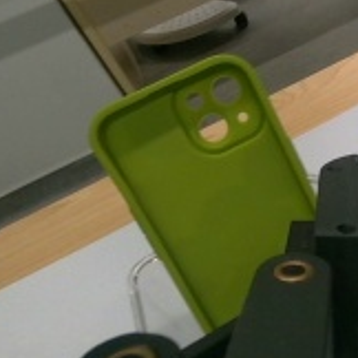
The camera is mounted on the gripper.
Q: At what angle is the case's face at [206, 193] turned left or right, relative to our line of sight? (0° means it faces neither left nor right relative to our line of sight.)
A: 1° left.
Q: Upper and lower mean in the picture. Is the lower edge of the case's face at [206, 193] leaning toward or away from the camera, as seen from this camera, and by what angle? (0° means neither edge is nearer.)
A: 11° away.
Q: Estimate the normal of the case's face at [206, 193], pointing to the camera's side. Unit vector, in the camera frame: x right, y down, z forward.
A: [-0.07, 0.17, -0.98]
